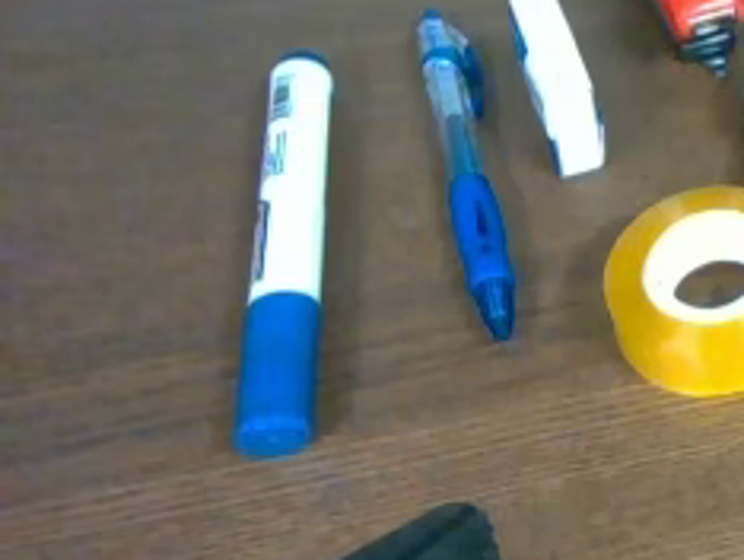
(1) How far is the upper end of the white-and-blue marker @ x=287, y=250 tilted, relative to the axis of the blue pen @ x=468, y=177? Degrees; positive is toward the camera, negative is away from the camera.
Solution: 4
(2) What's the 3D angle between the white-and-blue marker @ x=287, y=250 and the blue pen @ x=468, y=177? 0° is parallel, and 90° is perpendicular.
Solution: 5 degrees
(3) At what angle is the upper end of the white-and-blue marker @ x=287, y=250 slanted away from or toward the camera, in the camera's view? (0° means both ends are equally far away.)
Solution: away from the camera by 43 degrees
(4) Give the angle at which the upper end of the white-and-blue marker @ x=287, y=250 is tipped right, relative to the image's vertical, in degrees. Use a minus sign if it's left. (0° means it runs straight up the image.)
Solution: 4
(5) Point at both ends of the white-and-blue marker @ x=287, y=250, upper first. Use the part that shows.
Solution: x=301, y=51 and x=274, y=454
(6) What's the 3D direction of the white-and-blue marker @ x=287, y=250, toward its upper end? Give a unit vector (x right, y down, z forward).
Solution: (-0.01, -0.76, 0.65)
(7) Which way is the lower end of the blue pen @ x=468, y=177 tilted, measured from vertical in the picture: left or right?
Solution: right
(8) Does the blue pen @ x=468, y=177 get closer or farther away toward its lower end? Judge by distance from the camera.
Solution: closer
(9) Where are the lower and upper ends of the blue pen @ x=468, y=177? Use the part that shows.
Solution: x=499, y=340 and x=437, y=10
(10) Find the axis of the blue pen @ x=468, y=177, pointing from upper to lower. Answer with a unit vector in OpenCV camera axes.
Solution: (0.07, 0.71, -0.70)
